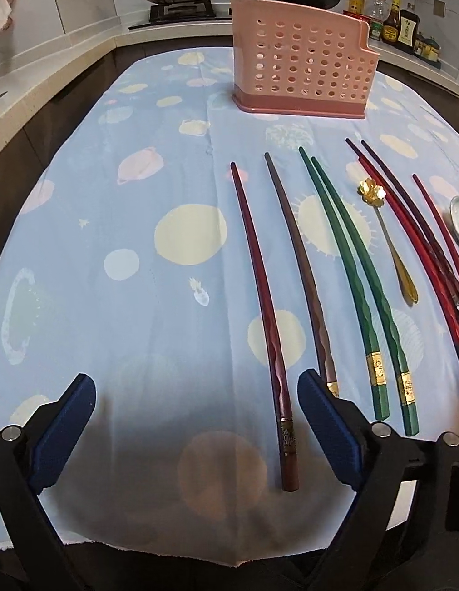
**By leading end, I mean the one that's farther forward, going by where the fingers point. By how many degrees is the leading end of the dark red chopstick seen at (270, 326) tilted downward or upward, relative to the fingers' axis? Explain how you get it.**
Ends: upper (232, 162); lower (291, 491)
Axis, lower to upper (right, down, forward): [-0.12, -0.88, 0.46]
Fingers: [-0.13, -0.27, 0.96]
Result: 47 degrees upward.

